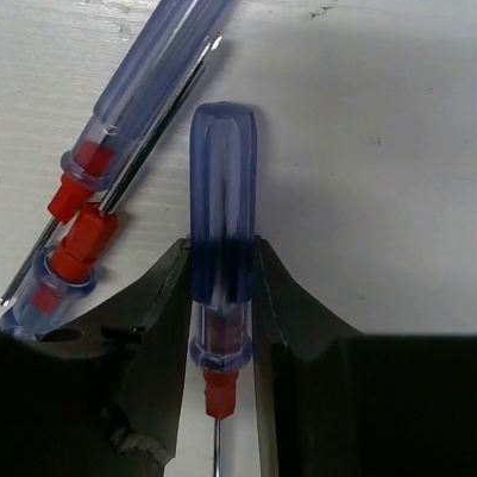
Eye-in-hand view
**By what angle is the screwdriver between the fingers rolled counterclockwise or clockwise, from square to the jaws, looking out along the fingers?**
CW by 2°.

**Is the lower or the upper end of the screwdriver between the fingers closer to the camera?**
Upper.

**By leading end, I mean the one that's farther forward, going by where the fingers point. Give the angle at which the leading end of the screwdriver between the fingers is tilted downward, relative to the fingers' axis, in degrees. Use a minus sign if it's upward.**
-57

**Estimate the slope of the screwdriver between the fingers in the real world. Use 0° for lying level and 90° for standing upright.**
2°.

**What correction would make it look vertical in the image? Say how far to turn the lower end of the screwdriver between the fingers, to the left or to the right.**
Turn it right by 1°.

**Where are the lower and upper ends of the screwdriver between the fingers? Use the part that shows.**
column 217, row 476 and column 224, row 102

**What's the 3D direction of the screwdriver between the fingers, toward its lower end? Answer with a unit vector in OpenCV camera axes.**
x=-0.03, y=0.92, z=0.39

